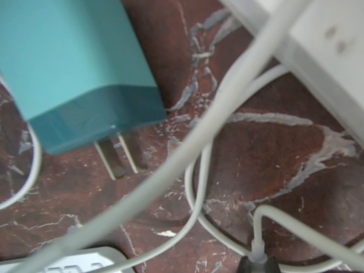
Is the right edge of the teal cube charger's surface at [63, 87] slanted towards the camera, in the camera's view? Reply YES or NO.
YES
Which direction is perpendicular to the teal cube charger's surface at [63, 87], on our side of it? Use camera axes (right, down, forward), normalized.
x=-0.50, y=0.20, z=-0.84
